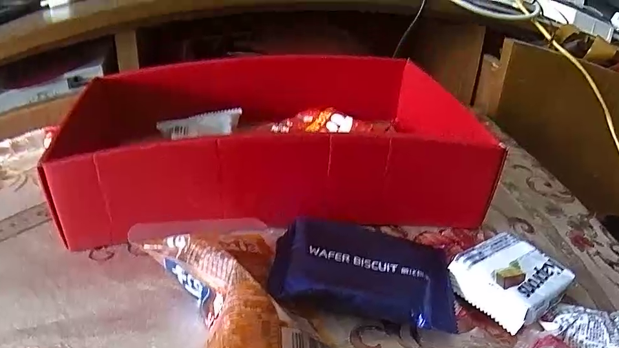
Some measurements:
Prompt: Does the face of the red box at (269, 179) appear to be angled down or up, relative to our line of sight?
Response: Down

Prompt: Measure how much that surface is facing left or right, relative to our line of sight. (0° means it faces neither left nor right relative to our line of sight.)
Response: 7 degrees right

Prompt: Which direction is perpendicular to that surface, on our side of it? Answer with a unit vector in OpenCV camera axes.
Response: x=0.16, y=0.49, z=-0.85

